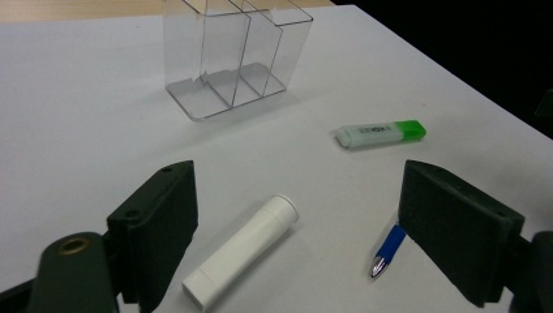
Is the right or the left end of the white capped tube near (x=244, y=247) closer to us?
left
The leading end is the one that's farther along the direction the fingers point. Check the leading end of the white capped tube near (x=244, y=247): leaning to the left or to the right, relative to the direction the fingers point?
right
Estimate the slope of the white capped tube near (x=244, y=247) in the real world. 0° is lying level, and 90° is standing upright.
3 degrees
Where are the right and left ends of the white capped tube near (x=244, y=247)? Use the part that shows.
(x=290, y=201) and (x=192, y=299)
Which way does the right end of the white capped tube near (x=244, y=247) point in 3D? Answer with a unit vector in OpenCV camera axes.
[0.63, -0.50, 0.59]
